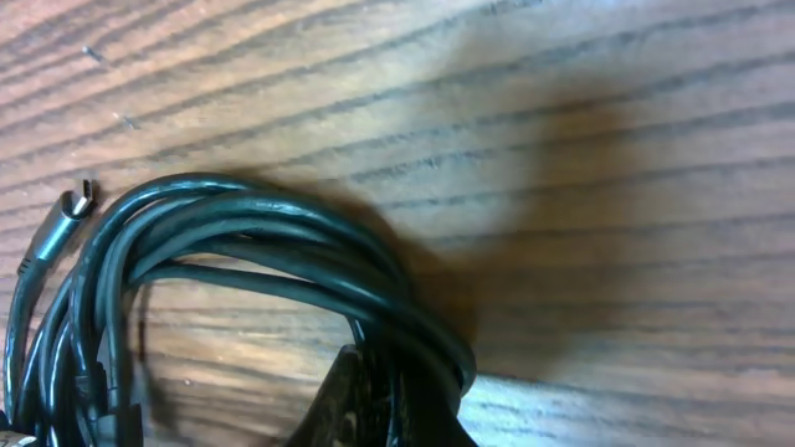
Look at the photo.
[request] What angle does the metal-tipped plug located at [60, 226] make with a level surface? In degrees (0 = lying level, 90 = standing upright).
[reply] 5 deg
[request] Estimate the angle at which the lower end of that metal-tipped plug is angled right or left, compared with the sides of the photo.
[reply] left by 35 deg
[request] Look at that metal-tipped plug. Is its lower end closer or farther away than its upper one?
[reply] farther away
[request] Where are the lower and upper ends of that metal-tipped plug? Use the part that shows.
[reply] [25, 275] and [91, 181]
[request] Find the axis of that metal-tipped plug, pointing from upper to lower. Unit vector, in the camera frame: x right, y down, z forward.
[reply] (-0.70, 0.66, 0.28)
